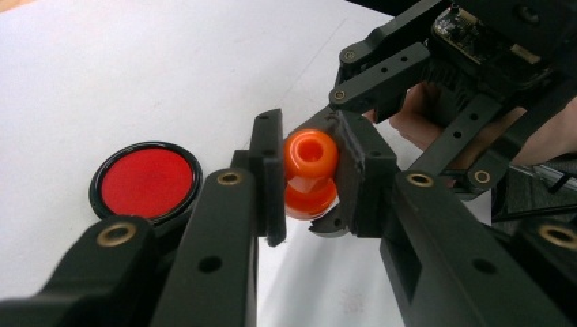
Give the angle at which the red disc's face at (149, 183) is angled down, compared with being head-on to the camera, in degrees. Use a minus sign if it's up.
-34

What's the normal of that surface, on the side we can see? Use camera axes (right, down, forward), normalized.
[0.15, -0.60, -0.79]

